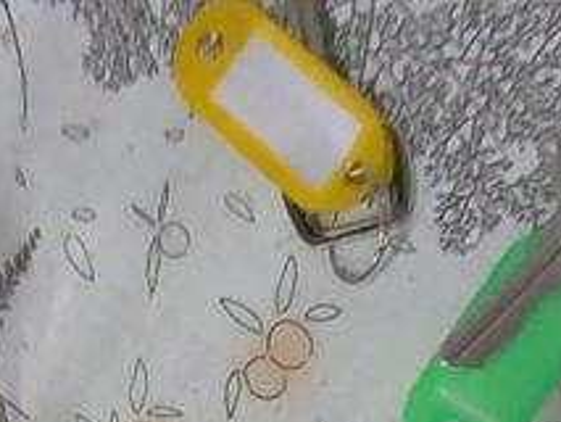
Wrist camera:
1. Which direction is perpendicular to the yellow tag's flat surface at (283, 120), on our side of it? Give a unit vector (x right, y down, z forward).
x=-0.45, y=-0.23, z=-0.87
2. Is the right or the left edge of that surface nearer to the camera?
The right edge
